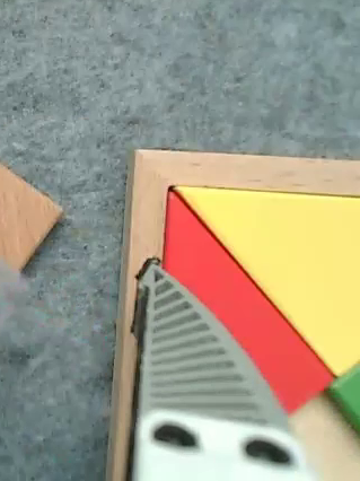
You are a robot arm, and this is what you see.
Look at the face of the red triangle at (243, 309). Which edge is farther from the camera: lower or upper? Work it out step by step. Normal (right, down, forward): x=0.28, y=0.11, z=-0.95
Result: The lower edge
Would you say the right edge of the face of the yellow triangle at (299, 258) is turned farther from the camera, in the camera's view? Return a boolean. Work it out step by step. Normal (right, down, forward): x=0.29, y=0.09, z=-0.95
Result: True
